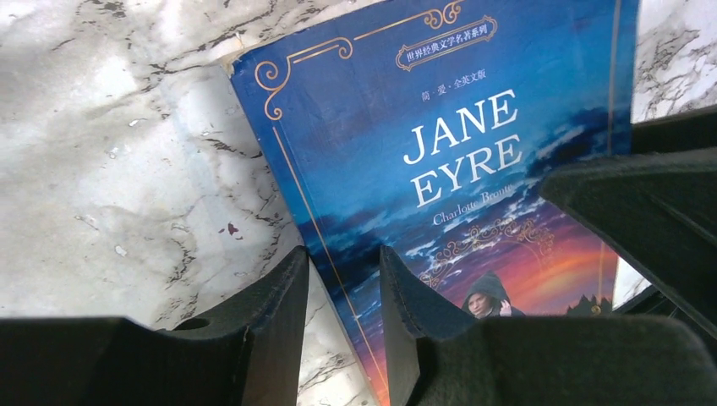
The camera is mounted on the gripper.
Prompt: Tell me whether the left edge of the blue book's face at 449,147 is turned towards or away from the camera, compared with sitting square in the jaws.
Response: towards the camera

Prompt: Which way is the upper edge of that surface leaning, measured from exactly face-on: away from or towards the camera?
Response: towards the camera

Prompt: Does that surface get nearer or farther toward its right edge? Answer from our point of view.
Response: farther

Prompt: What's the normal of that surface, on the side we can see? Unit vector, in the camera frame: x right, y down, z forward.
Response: (0.32, 0.39, -0.86)

